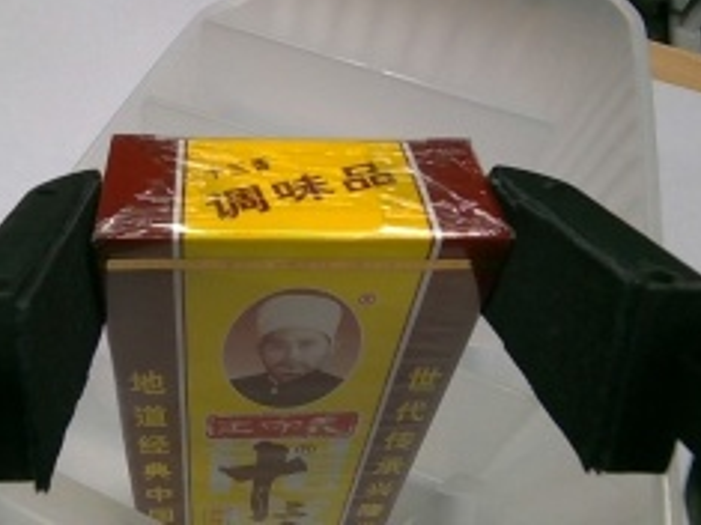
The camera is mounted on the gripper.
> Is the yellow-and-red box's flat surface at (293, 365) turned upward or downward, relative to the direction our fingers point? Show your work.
Normal (right, down, forward): [0.17, 0.66, -0.73]
Fingers: [-0.16, -0.44, 0.88]
Result: Down.
